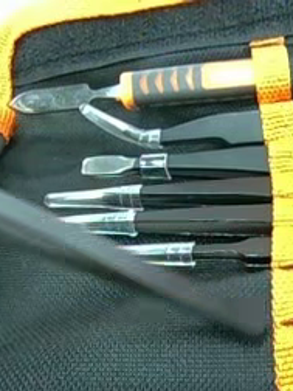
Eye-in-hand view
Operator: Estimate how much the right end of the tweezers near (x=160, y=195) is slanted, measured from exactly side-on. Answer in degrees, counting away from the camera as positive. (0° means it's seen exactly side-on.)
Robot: -15
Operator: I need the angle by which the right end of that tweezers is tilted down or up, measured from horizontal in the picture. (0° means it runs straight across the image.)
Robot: Up by 3°
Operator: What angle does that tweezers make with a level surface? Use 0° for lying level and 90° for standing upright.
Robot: 2°
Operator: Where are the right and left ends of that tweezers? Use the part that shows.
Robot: (x=270, y=189) and (x=44, y=202)
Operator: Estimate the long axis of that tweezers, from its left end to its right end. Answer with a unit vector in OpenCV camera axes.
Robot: [0.96, -0.08, -0.27]
